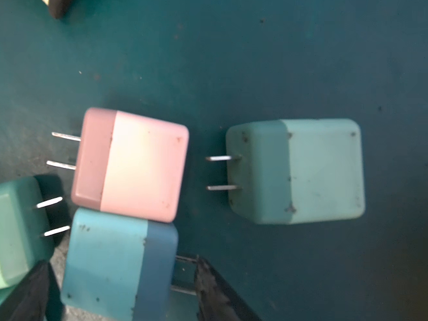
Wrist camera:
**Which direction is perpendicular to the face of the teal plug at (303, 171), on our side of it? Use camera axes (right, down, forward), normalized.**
(0.39, 0.01, -0.92)

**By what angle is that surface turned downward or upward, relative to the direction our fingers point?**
27 deg up

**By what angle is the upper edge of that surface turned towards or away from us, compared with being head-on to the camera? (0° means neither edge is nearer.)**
3 deg towards

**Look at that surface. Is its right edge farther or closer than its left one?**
farther

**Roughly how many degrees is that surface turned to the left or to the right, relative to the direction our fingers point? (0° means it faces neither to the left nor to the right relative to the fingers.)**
1 deg left

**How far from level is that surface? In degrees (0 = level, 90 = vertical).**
1 deg

